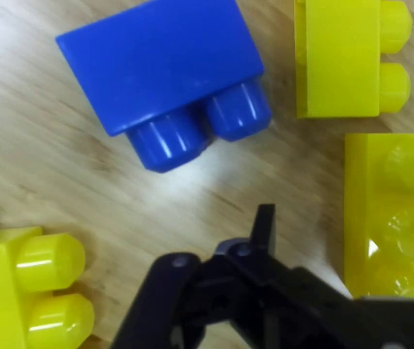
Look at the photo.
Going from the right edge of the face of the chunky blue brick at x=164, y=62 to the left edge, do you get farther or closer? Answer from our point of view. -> Farther.
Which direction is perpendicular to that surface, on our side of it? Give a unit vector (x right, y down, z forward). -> (-0.14, 0.13, -0.98)
